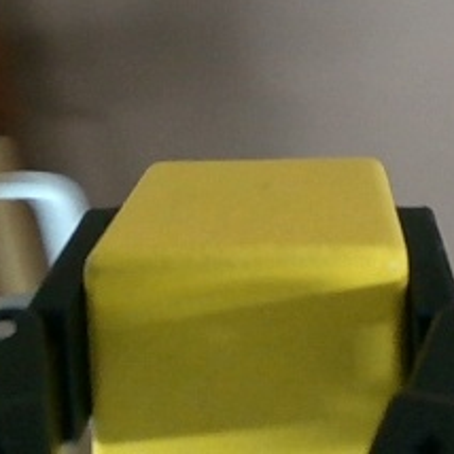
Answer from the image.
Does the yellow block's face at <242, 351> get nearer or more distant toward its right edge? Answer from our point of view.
Nearer.
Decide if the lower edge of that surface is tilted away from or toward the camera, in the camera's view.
Away.
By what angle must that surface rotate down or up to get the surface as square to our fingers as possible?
Turn it 4° down.
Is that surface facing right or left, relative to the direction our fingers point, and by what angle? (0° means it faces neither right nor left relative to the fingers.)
3° left.
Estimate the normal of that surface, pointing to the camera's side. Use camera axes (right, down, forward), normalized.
[-0.15, 0.37, -0.92]
